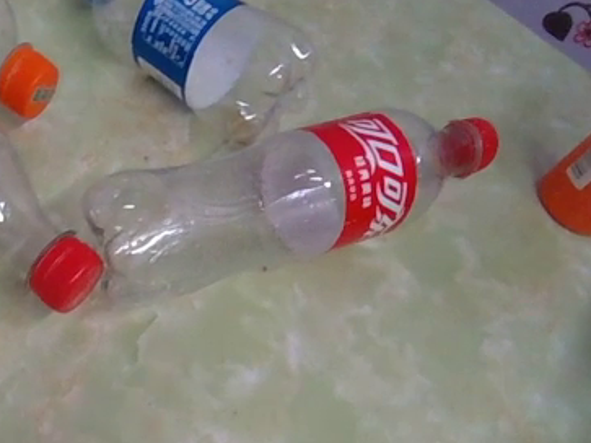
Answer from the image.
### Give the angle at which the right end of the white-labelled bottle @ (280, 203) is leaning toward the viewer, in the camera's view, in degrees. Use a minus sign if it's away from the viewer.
-37

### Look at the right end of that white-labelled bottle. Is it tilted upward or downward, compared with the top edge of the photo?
upward

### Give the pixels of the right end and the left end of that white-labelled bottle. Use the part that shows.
(496, 130) and (97, 264)

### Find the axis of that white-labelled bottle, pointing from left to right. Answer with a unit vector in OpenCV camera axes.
x=0.78, y=-0.25, z=0.57

